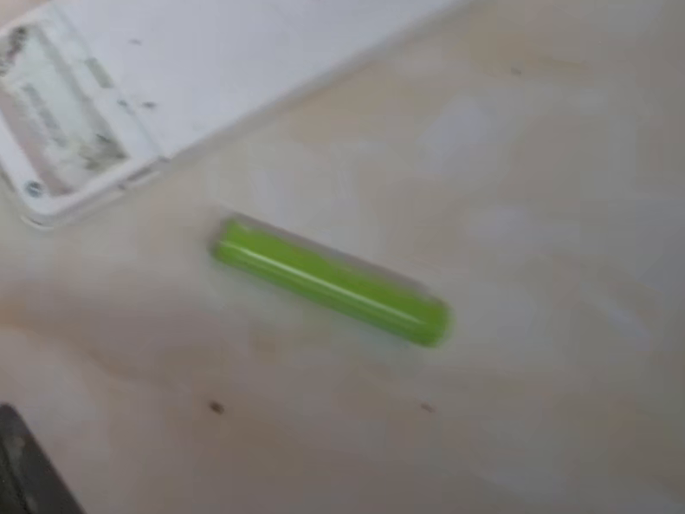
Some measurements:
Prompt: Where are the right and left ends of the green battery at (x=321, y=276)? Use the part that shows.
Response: (x=448, y=330) and (x=218, y=232)

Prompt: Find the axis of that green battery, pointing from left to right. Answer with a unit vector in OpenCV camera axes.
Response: [0.89, 0.37, 0.27]

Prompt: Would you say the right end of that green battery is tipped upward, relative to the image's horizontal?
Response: no

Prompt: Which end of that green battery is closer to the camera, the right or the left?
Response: left

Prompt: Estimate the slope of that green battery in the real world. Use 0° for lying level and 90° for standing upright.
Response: 0 degrees

